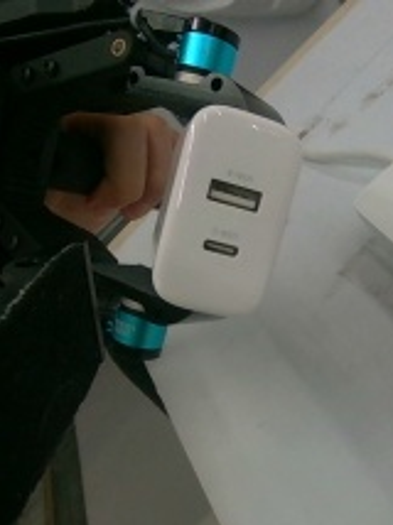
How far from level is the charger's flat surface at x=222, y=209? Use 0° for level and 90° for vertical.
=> 68 deg
